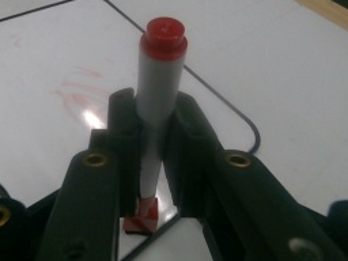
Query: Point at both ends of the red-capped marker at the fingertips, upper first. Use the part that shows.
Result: (166, 17) and (143, 234)
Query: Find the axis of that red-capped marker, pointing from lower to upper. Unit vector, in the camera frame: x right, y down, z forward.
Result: (0.12, -0.71, -0.70)
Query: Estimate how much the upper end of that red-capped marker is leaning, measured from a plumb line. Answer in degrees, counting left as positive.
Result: 11
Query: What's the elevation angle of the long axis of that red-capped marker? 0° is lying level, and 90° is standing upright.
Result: 77°.
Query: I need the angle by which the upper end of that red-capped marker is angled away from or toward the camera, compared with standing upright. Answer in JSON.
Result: {"direction": "away", "degrees": 6}
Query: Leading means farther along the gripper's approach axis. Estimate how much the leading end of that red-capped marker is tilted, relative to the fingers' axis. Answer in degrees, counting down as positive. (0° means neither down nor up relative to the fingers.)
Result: 67
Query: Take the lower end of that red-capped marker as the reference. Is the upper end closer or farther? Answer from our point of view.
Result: Closer.
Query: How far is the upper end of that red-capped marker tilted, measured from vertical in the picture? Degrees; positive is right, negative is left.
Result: 6
